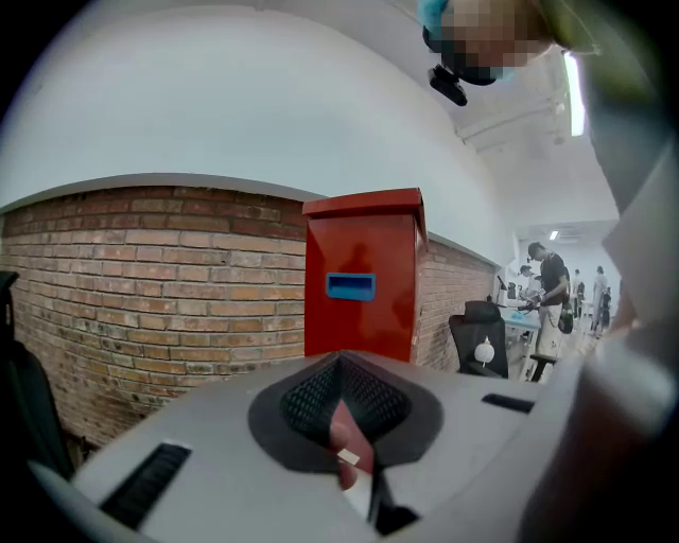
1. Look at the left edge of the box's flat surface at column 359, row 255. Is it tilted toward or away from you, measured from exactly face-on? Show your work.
Normal (right, down, forward): (-0.50, -0.02, -0.87)
Result: Away.
